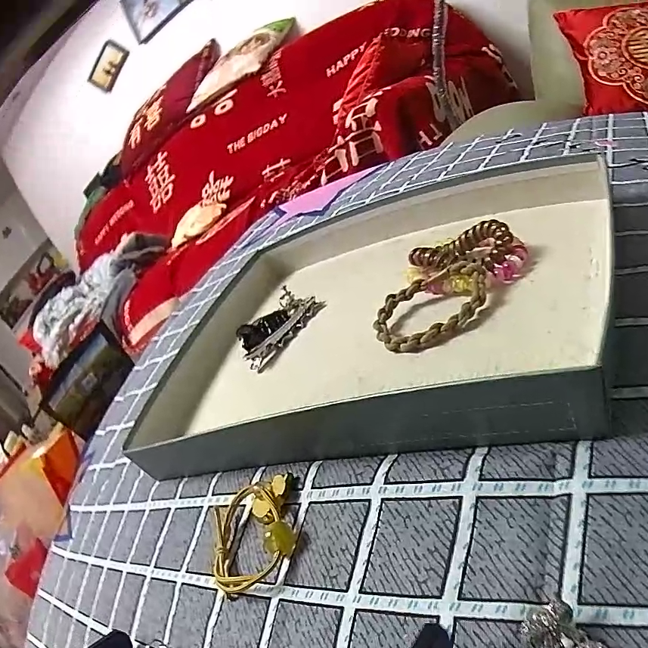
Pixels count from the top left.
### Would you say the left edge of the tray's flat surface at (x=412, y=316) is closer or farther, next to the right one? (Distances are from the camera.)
farther

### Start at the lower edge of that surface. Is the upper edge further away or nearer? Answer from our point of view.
further away

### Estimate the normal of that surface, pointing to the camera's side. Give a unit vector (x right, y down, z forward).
x=-0.52, y=-0.74, z=-0.43

